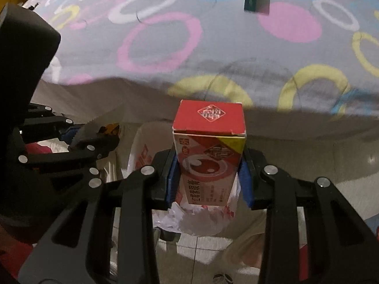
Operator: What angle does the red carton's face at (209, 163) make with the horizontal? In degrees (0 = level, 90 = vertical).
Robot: 63°.
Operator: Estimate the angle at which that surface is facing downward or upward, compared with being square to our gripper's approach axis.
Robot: Down by 17°.
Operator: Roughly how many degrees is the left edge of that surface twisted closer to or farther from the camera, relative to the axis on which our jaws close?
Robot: Farther by 4°.
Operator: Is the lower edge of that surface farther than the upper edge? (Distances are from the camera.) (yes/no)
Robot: Yes.
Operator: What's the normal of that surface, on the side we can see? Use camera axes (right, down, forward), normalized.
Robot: x=-0.15, y=0.74, z=-0.66
